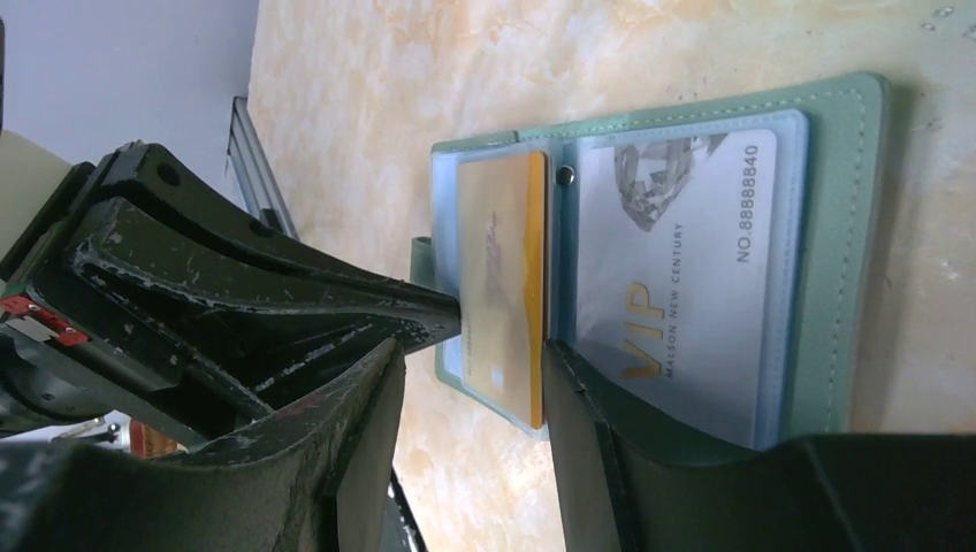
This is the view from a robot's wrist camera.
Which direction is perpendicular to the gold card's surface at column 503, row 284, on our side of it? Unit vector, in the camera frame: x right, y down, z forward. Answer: x=-0.83, y=0.09, z=-0.55
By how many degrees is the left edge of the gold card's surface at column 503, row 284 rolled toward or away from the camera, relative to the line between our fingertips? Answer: Away by 57°.
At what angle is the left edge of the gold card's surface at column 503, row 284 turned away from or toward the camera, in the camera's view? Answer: Away by 55°.
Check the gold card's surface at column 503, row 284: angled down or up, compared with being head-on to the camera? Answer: Down.
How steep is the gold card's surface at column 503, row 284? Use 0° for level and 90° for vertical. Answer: 5°.
